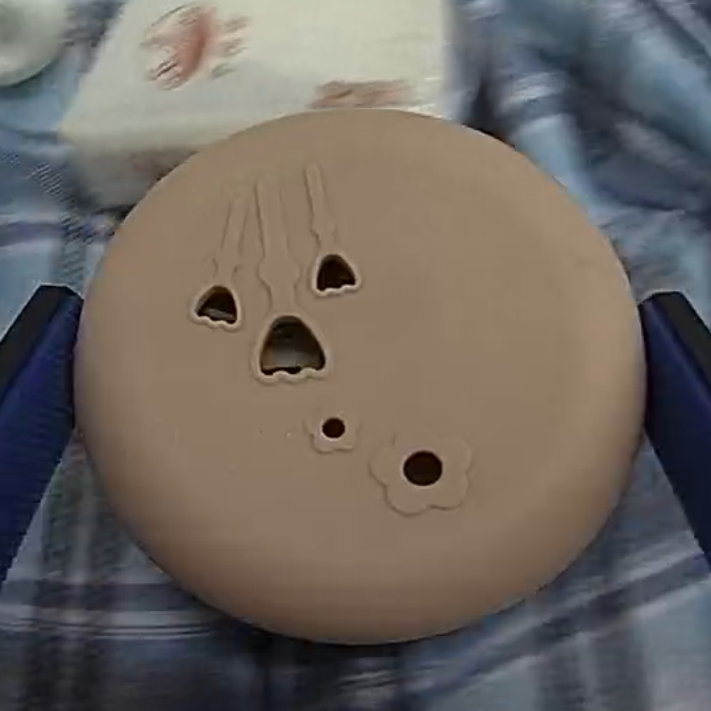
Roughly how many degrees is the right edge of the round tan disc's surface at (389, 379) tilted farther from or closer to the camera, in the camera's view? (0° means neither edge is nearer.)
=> 2 deg closer
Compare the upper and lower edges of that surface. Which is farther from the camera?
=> upper
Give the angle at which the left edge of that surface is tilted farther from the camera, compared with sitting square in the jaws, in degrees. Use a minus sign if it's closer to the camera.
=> 4
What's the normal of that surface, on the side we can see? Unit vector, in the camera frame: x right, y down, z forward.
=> (-0.07, -0.32, -0.94)
